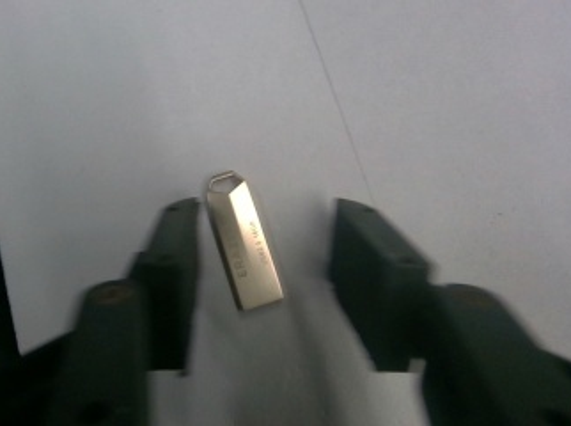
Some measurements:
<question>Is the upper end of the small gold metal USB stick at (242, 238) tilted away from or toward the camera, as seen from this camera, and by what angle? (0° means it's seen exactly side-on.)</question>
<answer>away from the camera by 1°</answer>
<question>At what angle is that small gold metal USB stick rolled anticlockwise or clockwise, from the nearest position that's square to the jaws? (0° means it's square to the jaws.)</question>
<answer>anticlockwise by 20°</answer>
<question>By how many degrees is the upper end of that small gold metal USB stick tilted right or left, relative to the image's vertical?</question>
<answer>left by 18°</answer>
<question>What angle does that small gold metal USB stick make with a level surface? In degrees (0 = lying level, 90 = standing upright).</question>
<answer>3°</answer>
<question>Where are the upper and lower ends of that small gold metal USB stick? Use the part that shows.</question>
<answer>(220, 174) and (263, 304)</answer>
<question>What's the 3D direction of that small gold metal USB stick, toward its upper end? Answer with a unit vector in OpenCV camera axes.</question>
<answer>[-0.32, -0.95, 0.05]</answer>
